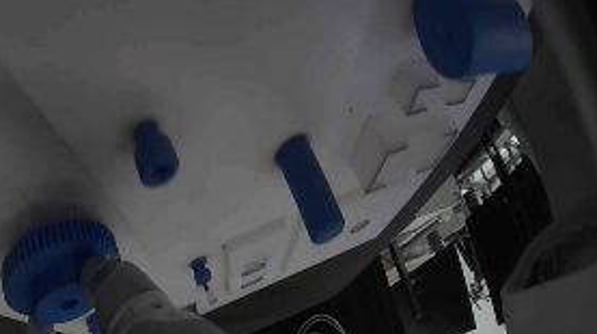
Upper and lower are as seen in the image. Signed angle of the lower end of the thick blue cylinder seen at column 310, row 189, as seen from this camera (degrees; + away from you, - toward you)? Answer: -20
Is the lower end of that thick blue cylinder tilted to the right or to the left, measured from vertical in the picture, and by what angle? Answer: right by 24°
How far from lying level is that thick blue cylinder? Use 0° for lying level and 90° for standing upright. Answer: 88°
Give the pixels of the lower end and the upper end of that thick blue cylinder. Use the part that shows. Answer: column 331, row 239 and column 286, row 141
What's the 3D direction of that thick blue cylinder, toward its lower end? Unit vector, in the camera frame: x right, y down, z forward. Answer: [0.47, 0.79, -0.40]
